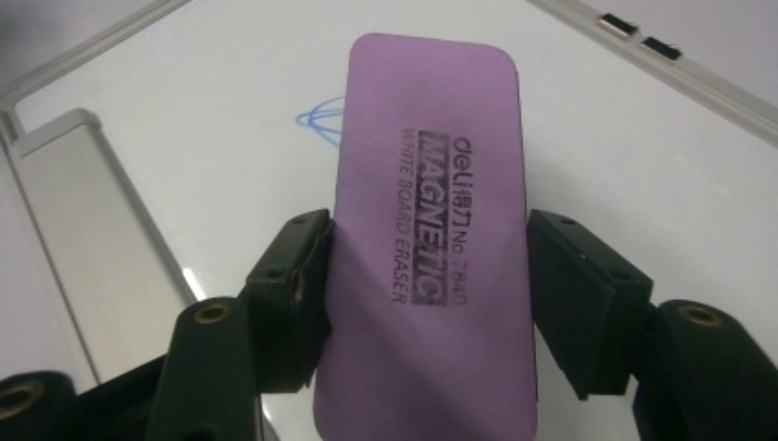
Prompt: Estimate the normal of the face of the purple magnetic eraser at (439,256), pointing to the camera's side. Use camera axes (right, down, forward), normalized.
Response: [0.03, -0.29, -0.96]

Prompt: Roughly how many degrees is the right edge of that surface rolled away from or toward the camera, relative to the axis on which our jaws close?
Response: Away from the camera by 1 degree

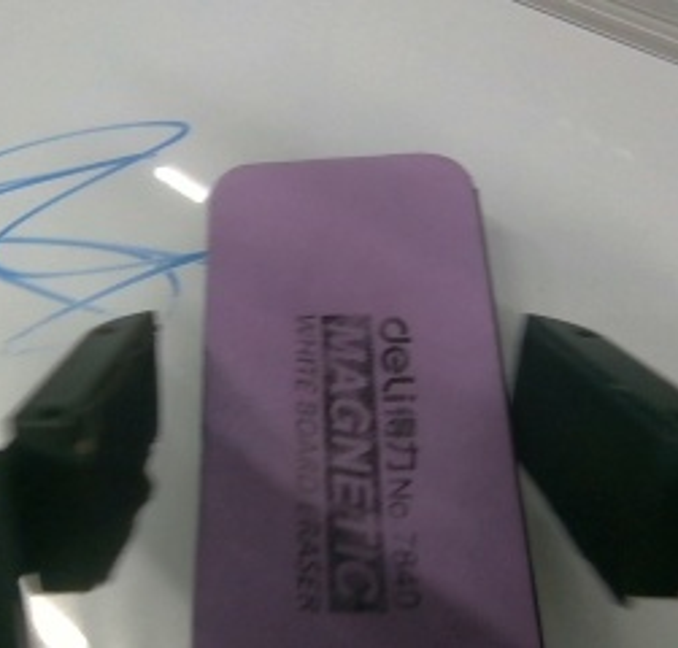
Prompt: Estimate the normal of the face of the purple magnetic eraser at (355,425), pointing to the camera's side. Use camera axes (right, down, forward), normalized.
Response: [0.00, -0.34, -0.94]

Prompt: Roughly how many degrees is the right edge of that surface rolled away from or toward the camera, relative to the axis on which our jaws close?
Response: Toward the camera by 6 degrees

